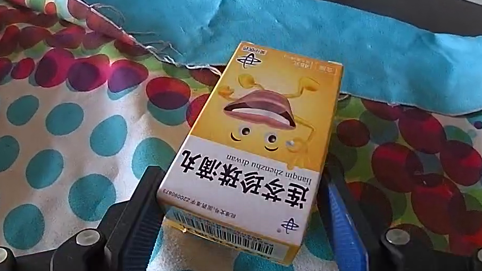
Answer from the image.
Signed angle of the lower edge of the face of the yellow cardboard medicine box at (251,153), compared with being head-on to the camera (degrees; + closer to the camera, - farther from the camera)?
31

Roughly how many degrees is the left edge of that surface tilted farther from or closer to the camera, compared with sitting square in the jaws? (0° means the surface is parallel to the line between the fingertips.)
Farther by 1 degree

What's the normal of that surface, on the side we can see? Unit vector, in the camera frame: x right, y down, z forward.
x=-0.01, y=-0.56, z=-0.83

